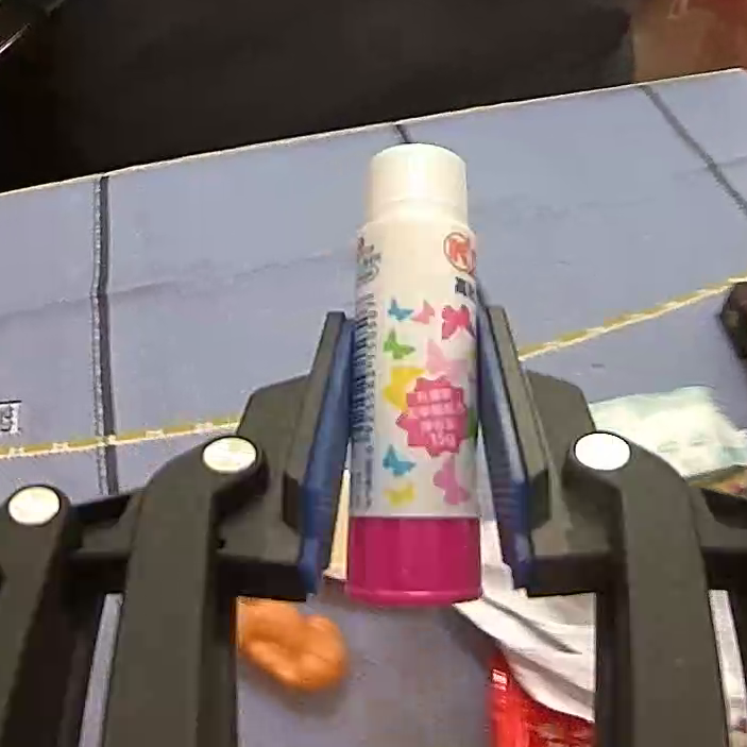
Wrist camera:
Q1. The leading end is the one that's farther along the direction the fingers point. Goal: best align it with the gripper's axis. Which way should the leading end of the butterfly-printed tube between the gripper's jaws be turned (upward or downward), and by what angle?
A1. turn it down by 43 degrees

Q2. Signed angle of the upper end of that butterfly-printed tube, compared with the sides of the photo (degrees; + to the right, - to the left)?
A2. 1

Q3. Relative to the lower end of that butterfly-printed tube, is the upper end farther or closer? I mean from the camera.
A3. farther

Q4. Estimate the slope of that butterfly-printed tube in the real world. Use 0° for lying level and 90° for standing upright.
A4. 15 degrees

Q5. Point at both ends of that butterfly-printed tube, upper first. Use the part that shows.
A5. (419,144) and (411,605)

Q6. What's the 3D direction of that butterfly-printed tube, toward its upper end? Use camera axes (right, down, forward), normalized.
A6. x=0.04, y=-0.97, z=0.23

